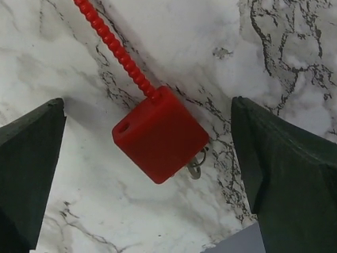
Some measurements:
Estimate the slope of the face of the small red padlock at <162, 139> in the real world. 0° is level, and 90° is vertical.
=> 14 degrees.
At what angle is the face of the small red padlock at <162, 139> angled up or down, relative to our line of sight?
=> 32 degrees down.
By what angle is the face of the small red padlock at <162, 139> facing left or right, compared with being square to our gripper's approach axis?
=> 11 degrees right.
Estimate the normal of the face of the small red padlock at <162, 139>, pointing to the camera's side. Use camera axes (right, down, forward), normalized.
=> x=0.19, y=0.49, z=-0.85
